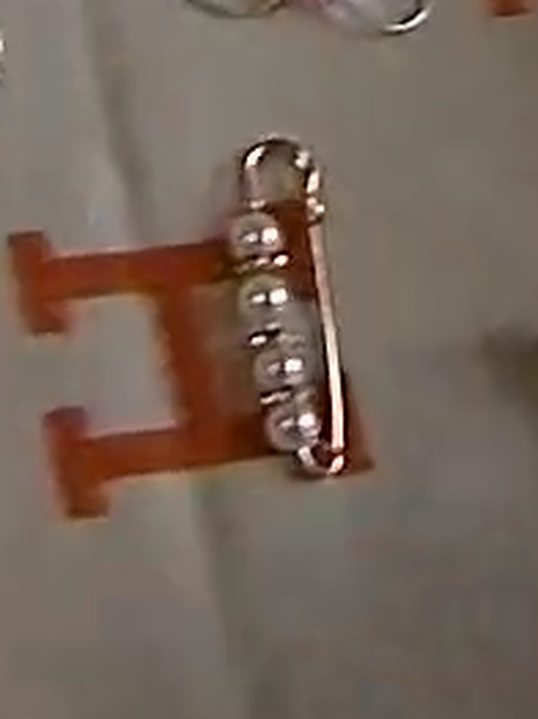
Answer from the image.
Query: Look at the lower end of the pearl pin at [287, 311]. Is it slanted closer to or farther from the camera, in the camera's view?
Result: Closer
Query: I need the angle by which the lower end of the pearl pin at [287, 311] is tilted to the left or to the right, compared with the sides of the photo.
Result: 8° right
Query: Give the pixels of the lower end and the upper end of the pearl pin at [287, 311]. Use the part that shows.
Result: [311, 482] and [263, 139]
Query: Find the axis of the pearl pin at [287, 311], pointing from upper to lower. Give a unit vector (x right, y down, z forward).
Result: x=0.13, y=0.95, z=-0.29
